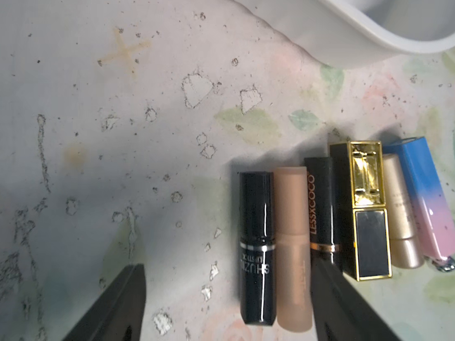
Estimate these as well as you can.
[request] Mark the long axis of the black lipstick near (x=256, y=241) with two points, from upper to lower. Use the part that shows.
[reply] (x=257, y=171) and (x=255, y=324)
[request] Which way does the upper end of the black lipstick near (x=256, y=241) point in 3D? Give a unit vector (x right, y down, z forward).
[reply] x=0.03, y=-1.00, z=-0.05
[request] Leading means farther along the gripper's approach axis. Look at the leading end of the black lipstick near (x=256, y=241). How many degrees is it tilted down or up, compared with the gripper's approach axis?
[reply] 55° up
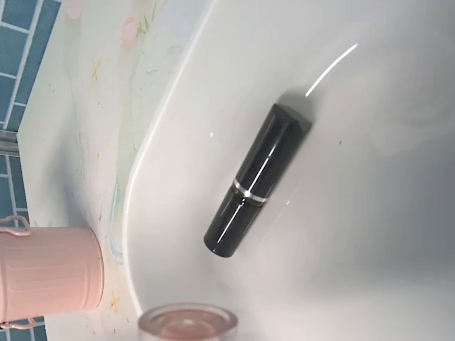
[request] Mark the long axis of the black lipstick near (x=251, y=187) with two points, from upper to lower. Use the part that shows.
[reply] (x=296, y=112) and (x=212, y=252)
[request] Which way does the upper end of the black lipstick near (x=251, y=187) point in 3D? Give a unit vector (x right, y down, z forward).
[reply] x=0.45, y=-0.80, z=-0.40
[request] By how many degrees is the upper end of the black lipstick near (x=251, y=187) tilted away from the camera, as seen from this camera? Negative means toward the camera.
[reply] -25
